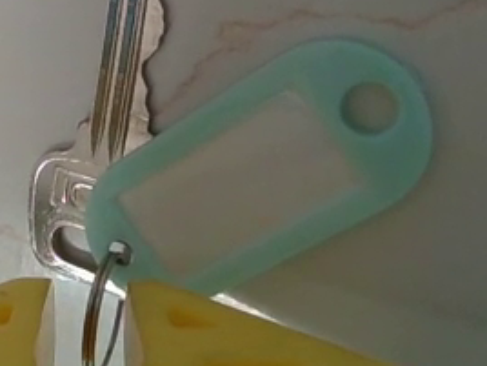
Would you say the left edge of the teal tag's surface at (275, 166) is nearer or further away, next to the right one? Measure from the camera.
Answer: Further away.
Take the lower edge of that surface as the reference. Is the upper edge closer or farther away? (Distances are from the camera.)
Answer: Closer.
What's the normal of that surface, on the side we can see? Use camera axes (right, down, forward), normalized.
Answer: x=-0.23, y=0.34, z=-0.91
